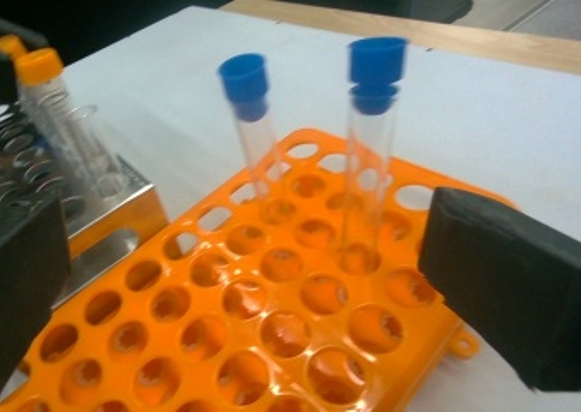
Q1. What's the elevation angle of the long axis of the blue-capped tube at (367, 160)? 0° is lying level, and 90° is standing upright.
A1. 84 degrees

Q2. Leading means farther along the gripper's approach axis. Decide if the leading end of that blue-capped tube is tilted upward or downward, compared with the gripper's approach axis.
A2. down

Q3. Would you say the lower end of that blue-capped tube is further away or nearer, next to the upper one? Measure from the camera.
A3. further away

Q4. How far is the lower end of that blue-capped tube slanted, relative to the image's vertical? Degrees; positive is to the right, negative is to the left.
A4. -5

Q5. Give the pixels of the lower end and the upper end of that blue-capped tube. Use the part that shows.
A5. (357, 274) and (378, 37)

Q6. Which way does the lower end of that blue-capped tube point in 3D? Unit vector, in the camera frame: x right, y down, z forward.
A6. x=0.05, y=0.77, z=0.63

